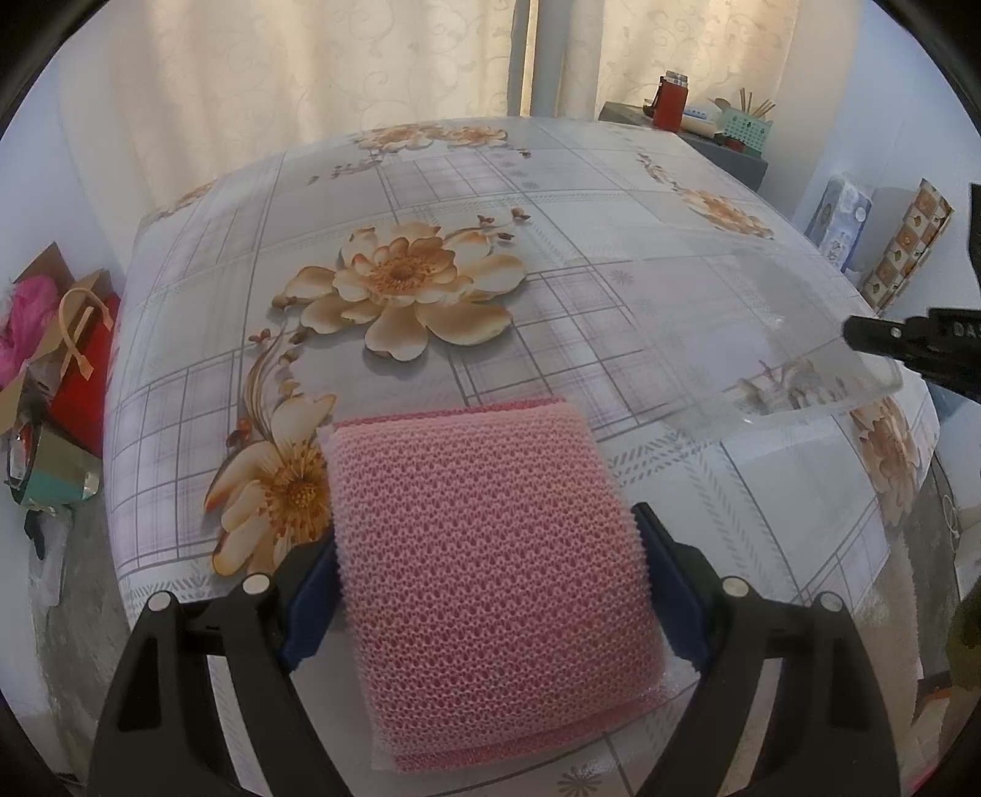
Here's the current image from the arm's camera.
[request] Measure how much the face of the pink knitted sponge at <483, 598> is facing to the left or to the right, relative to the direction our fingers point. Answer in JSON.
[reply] {"direction": "right", "degrees": 10}
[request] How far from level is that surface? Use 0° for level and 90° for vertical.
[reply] 7 deg
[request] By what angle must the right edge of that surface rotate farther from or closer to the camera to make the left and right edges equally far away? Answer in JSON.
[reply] {"turn": "closer", "degrees": 7}
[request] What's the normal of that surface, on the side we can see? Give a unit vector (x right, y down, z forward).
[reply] [0.14, -0.48, -0.86]
